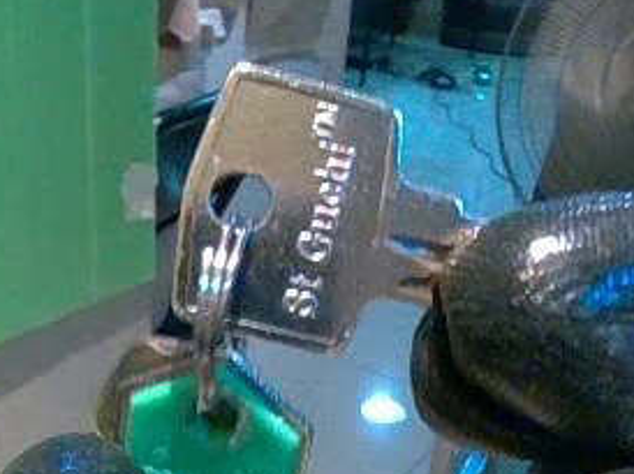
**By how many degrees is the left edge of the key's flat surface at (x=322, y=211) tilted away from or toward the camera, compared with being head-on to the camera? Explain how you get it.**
Normal (right, down, forward): [-0.06, -0.32, -0.95]
Result: 3 degrees away

